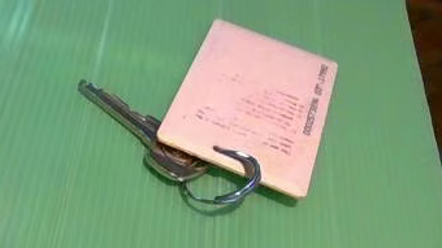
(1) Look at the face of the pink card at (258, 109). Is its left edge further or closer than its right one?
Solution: Closer
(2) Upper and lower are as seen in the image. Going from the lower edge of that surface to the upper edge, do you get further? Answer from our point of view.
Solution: Yep
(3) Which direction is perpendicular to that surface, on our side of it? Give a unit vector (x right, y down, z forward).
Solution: [0.36, -0.72, -0.60]
